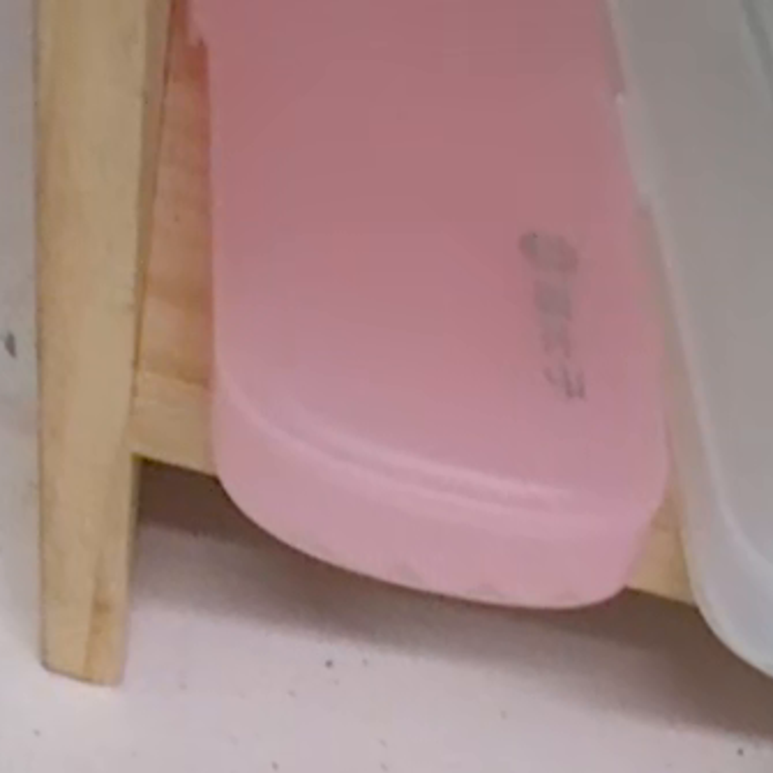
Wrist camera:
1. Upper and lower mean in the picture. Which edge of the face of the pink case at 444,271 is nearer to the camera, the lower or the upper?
the lower edge
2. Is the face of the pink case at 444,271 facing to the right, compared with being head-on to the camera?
yes
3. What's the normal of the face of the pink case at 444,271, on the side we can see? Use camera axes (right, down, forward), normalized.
[0.18, -0.79, -0.59]
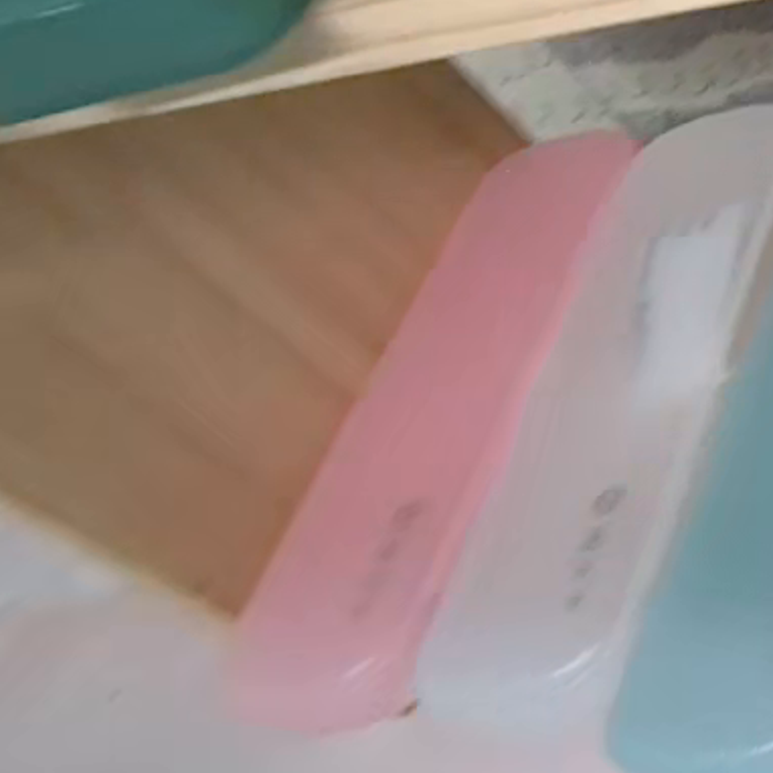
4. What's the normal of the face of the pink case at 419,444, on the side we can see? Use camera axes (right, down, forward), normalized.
[-0.66, -0.57, -0.49]
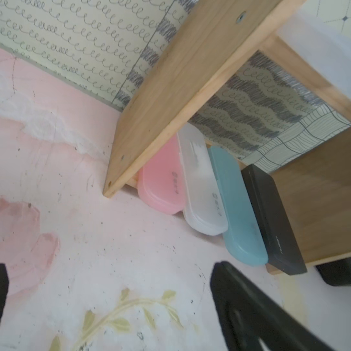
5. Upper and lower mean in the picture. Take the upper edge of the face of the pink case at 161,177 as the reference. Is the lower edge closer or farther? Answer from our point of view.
closer
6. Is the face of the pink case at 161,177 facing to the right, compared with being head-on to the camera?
yes
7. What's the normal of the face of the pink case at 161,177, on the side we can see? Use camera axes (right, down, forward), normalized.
[0.61, -0.52, -0.60]
